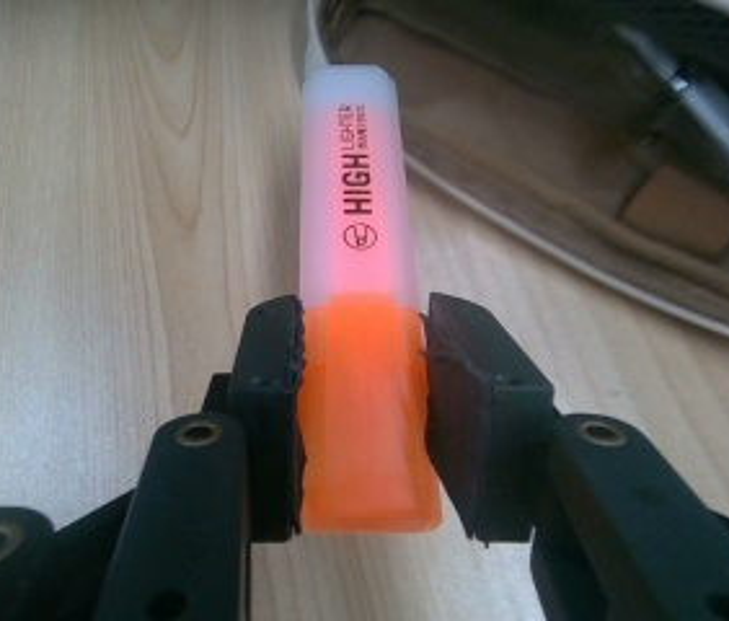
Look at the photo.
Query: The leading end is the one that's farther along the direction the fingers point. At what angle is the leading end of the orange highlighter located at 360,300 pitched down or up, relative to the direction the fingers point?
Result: Up by 41°.
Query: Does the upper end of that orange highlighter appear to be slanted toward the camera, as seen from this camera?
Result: Nope.
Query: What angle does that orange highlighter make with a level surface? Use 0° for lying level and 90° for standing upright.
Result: 5°.
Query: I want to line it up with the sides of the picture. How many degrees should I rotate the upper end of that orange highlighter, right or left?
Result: Turn it right by 5°.
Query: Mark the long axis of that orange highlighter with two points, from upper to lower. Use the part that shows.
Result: 339,66 and 380,532
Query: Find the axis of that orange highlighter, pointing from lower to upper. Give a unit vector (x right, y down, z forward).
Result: [-0.08, -0.85, 0.52]
